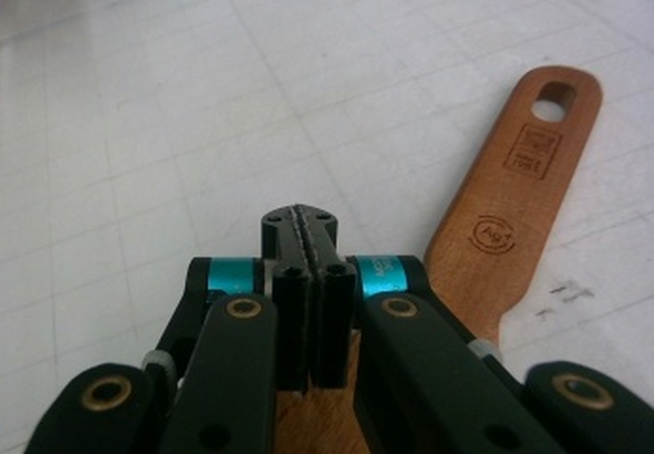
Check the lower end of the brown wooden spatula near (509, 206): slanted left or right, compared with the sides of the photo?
left
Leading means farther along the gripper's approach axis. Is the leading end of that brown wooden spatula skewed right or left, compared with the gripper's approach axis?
right
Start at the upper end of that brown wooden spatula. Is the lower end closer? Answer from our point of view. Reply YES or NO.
YES
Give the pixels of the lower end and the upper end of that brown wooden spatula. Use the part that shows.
(456, 326) and (570, 67)
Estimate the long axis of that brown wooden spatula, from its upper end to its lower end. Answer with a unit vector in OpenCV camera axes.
(-0.49, 0.72, -0.49)
